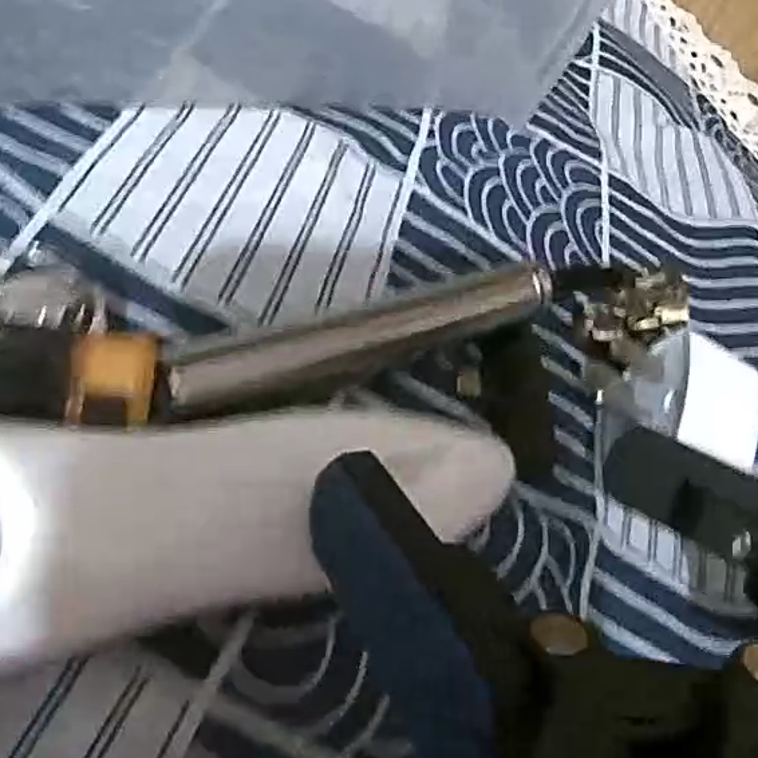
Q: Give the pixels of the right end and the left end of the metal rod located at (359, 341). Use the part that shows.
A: (551, 280) and (161, 393)
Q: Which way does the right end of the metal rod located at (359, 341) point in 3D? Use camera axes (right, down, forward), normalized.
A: [0.74, -0.23, 0.63]
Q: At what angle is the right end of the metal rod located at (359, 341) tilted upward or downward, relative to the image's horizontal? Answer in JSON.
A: {"direction": "up", "degrees": 16}
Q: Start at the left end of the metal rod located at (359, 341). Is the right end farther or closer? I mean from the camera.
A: Farther
